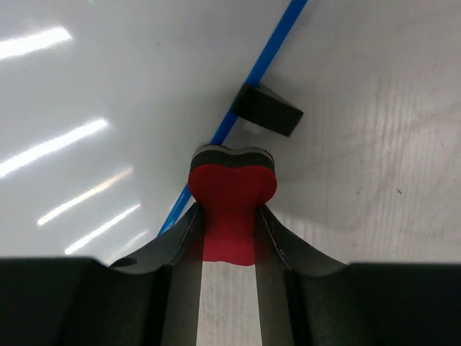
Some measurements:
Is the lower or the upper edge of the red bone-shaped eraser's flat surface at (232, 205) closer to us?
upper
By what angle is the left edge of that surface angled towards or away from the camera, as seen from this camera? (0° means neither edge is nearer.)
1° away
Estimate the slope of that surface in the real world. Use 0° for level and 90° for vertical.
26°
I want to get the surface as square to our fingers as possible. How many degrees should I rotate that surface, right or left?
turn it 1° right
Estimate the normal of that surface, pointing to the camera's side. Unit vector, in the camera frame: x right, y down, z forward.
(-0.02, 0.58, -0.81)
